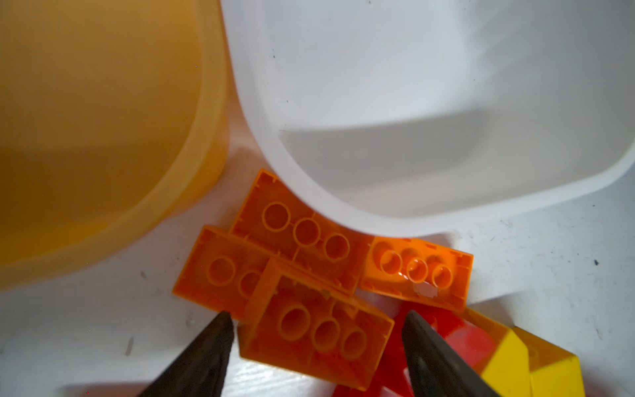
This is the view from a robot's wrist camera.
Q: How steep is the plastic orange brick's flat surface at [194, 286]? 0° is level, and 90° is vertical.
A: 11 deg.
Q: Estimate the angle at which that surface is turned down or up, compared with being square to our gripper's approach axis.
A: Up by 36 deg.
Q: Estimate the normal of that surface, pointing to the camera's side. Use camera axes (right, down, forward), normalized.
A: x=0.03, y=-0.15, z=-0.99
